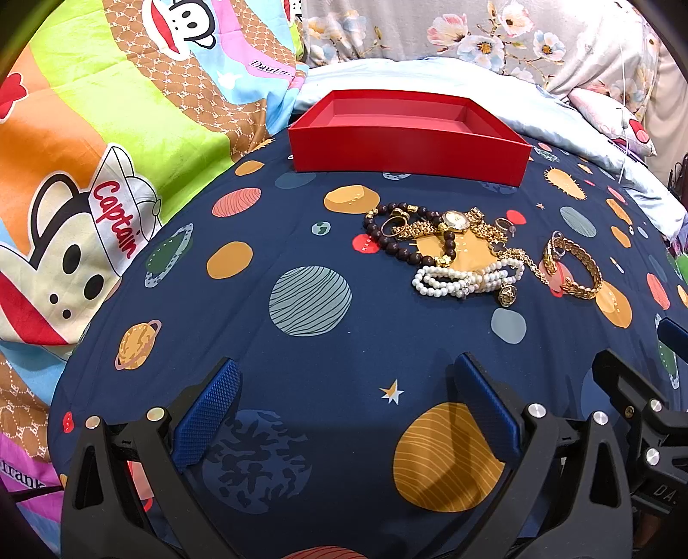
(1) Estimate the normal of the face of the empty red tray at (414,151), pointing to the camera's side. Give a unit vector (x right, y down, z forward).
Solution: (-0.13, 0.78, -0.62)
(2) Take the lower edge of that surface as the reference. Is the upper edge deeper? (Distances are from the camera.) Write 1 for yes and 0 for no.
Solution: 0
